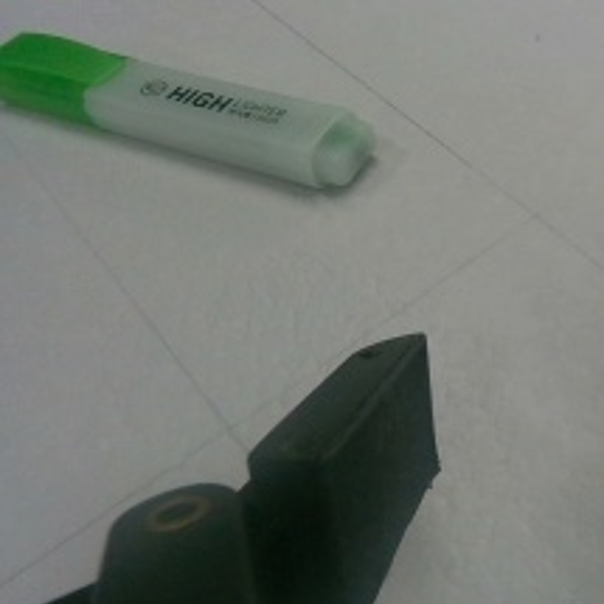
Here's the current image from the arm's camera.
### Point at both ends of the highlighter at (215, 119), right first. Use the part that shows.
(372, 158) and (0, 63)

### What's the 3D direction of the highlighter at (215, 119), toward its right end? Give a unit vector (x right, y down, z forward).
[0.79, 0.25, -0.56]

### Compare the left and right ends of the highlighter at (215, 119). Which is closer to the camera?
The right end

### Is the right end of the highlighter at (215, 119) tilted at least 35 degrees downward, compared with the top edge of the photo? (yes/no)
No

